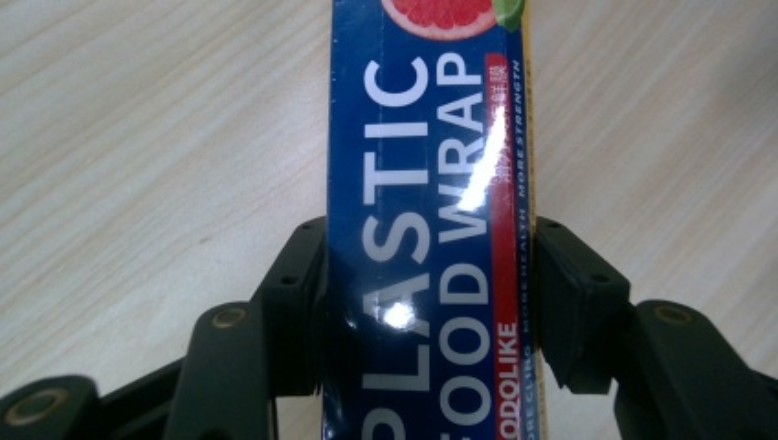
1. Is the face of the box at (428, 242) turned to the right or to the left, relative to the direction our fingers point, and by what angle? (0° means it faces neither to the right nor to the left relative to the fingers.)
To the left by 9°
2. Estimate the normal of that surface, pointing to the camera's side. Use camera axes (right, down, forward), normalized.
x=-0.13, y=-0.18, z=-0.98
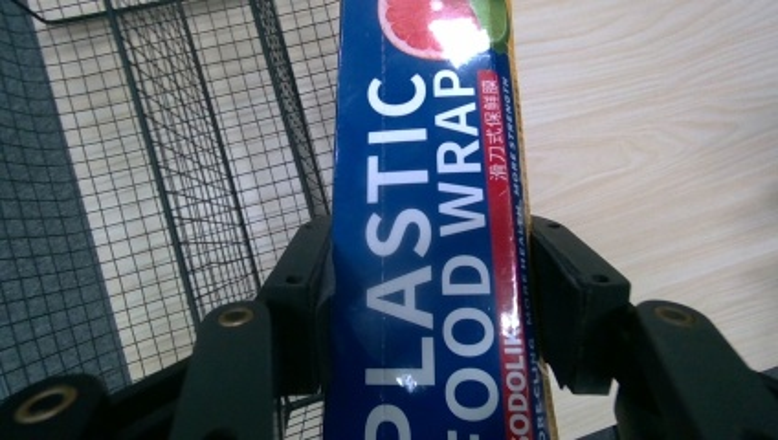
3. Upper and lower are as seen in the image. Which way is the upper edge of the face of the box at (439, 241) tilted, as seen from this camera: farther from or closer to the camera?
Farther from the camera
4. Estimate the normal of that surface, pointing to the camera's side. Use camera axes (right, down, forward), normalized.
x=-0.13, y=-0.28, z=-0.95
